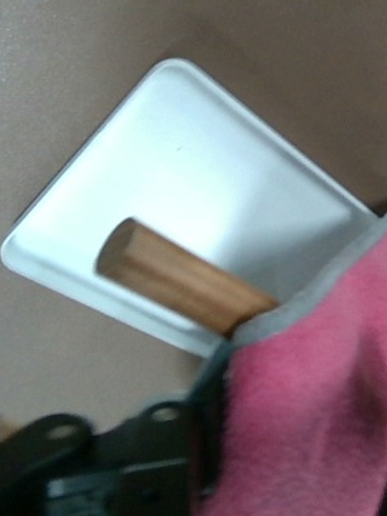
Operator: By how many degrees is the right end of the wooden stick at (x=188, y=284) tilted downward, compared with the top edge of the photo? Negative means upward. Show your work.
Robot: Ends: right (x=267, y=322); left (x=104, y=243)
Result: 26
